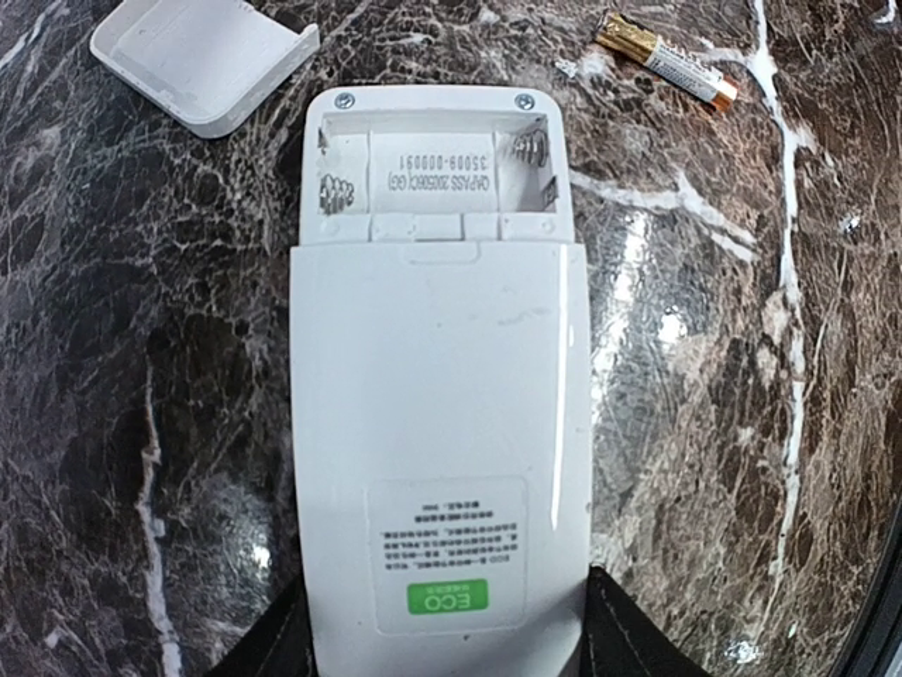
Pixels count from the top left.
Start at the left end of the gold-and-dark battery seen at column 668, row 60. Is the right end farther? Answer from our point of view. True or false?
true
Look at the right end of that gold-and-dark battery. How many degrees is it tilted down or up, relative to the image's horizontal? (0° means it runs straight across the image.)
30 degrees down
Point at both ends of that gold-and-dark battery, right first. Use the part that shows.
column 733, row 102 and column 600, row 24
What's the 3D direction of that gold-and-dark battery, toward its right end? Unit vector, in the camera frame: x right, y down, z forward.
[0.92, 0.36, 0.11]
